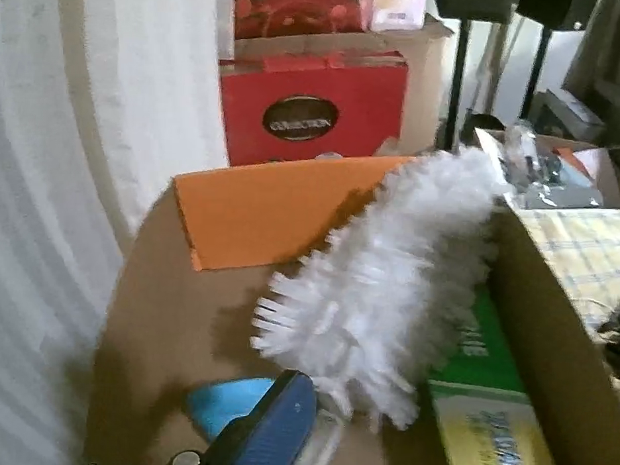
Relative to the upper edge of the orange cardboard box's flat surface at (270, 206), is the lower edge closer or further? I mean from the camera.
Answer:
further
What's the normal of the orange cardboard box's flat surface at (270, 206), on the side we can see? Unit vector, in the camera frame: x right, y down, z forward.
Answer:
(0.01, 0.60, -0.80)
